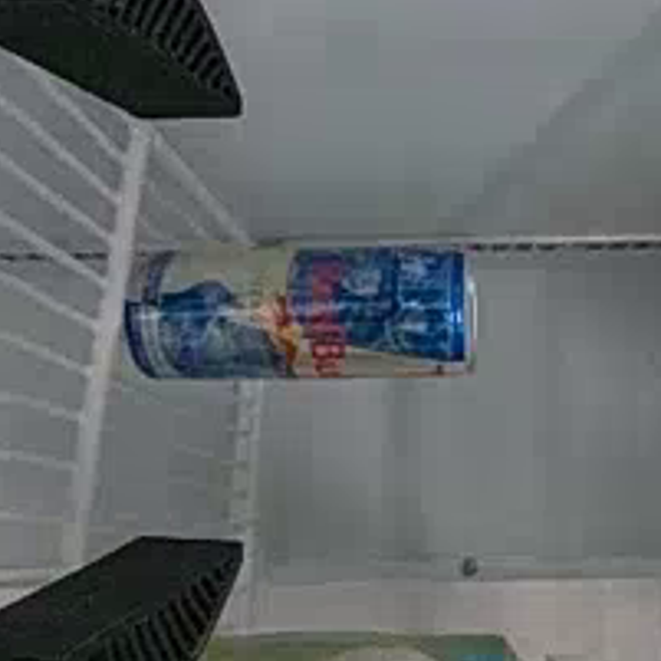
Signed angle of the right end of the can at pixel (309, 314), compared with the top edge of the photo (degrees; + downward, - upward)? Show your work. Ends: right (472, 314); left (126, 314)
Result: 0
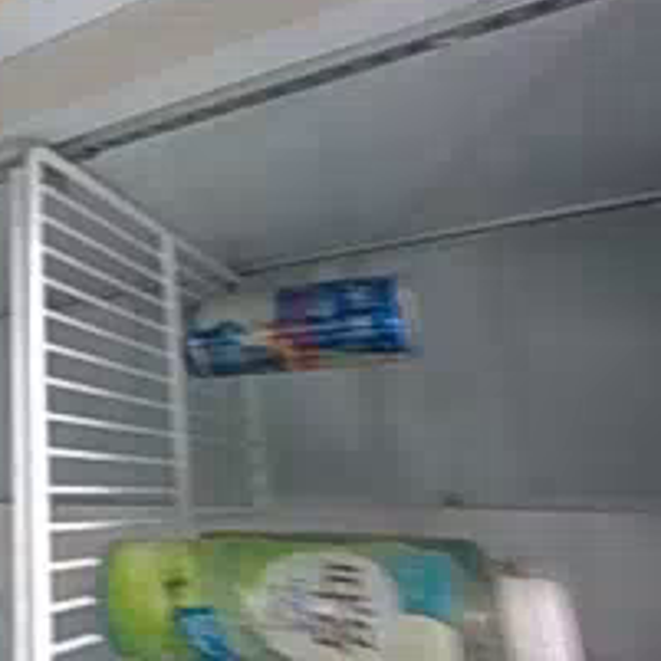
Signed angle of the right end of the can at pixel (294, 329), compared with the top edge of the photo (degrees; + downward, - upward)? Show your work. Ends: right (416, 314); left (185, 342)
Result: -7
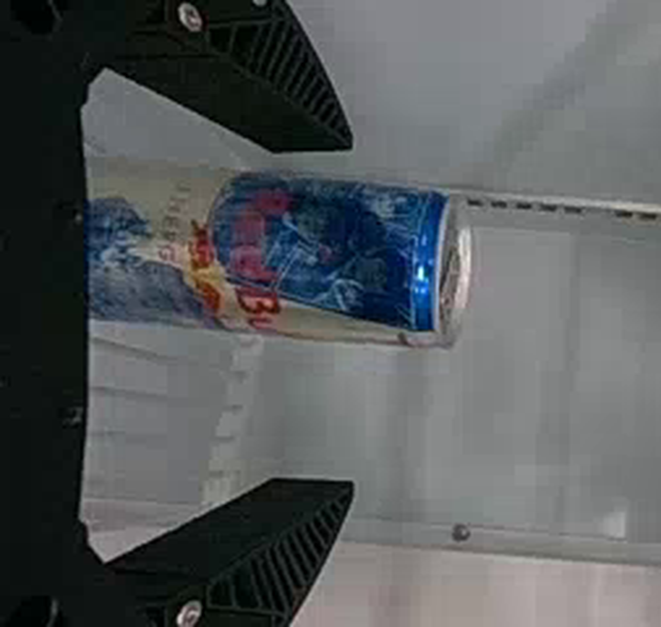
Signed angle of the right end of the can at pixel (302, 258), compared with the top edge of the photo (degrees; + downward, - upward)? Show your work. Ends: right (469, 276); left (87, 235)
Result: 6
